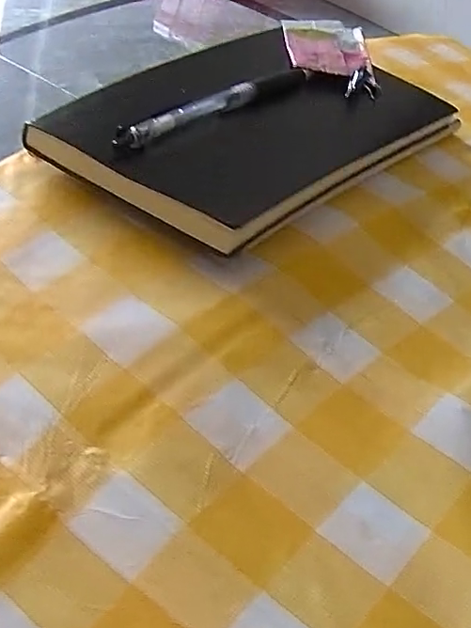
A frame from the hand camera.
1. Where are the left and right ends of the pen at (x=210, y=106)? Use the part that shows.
(x=113, y=145) and (x=310, y=75)
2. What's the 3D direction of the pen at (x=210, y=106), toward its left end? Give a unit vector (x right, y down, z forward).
x=-0.65, y=0.44, z=-0.62
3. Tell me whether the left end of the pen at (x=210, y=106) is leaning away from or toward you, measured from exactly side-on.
Toward.
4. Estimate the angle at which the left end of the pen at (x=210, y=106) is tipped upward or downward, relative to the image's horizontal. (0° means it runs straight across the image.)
Down by 20 degrees.
